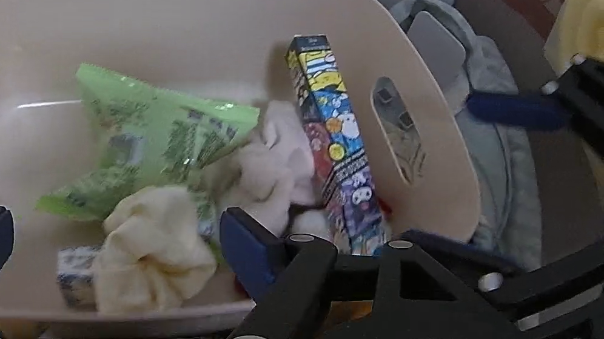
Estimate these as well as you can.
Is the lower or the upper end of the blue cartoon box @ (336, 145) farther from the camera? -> Upper.
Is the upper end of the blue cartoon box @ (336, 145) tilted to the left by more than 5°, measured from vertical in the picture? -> Yes.
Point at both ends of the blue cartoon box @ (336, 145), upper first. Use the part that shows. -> (302, 34) and (361, 257)
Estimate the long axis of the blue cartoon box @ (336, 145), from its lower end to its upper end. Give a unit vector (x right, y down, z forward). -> x=-0.23, y=-0.94, z=0.25
